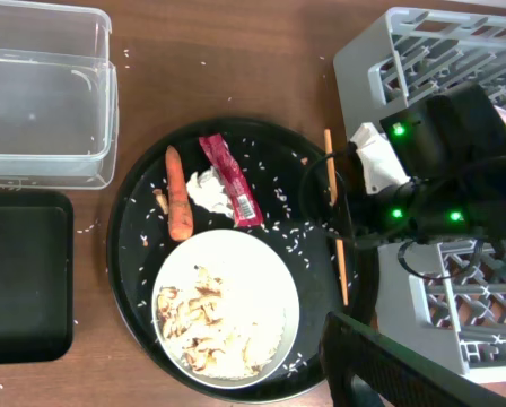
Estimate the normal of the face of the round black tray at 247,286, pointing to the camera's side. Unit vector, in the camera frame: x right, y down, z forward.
[0.39, -0.28, -0.88]

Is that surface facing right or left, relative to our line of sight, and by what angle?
23 deg right

